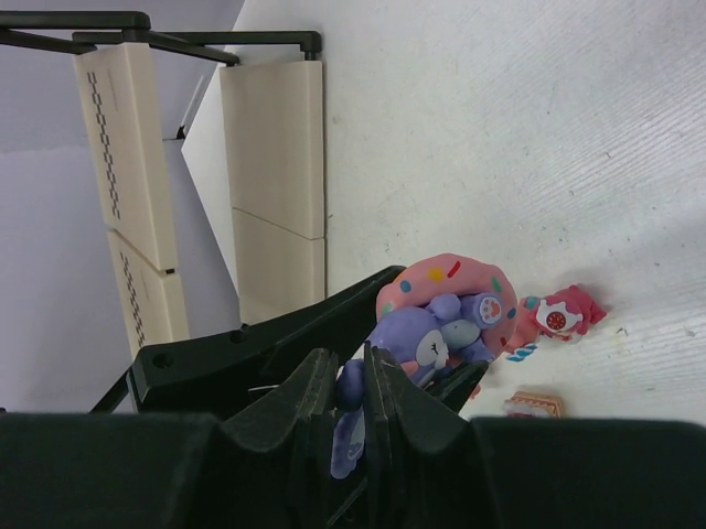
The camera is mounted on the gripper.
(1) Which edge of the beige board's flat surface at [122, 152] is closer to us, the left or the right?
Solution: The right edge.
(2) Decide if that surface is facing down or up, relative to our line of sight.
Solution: Down.
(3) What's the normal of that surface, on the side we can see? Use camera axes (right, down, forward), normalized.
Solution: [-0.76, 0.22, -0.61]
